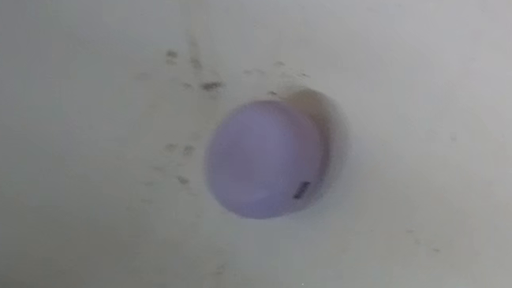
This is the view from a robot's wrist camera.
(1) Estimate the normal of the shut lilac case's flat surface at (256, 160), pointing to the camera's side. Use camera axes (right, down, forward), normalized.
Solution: (-0.72, -0.23, -0.66)
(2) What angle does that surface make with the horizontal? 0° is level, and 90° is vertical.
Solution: 3 deg
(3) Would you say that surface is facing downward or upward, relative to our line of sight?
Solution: Upward
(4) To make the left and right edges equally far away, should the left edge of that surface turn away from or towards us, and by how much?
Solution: Turn it towards us by 47 deg
